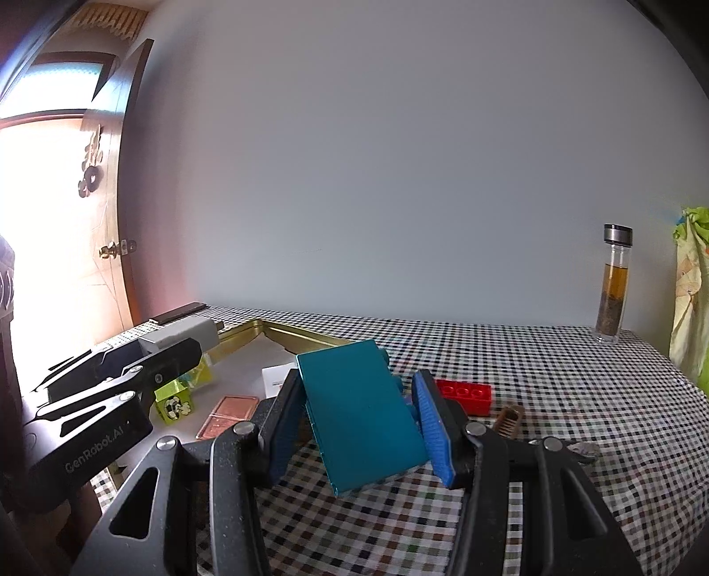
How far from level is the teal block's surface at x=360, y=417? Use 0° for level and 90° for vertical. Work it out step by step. Normal (right, down, forward): [0.04, -0.74, -0.67]
Up: [-0.04, -0.97, -0.23]
Result: 29 degrees
